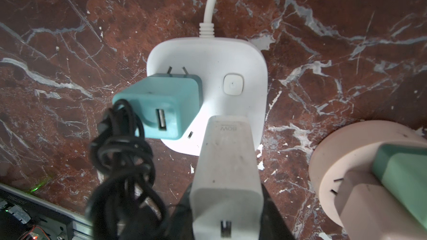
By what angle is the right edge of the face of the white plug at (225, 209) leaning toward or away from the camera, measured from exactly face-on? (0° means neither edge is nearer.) 2° toward the camera.
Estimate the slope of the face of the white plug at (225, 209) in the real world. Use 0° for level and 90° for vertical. 7°.
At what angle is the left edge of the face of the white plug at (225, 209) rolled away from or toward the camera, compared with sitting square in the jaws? 2° away from the camera.
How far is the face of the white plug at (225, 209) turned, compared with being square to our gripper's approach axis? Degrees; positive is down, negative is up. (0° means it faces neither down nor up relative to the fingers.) -6
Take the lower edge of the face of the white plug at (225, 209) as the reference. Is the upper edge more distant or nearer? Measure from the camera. Nearer.
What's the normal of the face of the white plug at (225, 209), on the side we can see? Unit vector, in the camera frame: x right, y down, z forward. x=-0.09, y=0.47, z=-0.88
